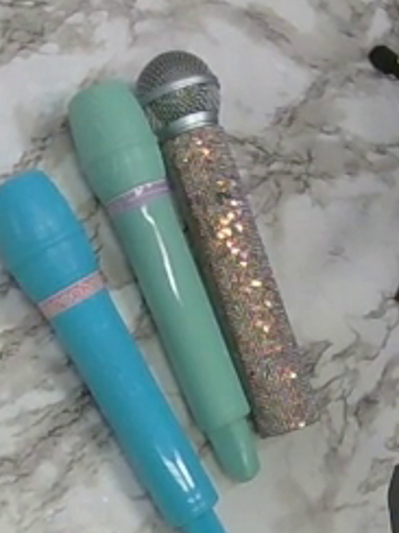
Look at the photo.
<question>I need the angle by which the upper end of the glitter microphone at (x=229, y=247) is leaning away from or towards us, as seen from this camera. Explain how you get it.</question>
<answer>Ends: upper (x=162, y=54); lower (x=292, y=430)
Axis, lower to upper (right, down, forward): (-0.33, -0.94, 0.07)
Result: 5° away from us</answer>
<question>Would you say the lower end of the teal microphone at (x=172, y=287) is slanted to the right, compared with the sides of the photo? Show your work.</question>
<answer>Ends: lower (x=246, y=480); upper (x=94, y=85)
Result: yes</answer>
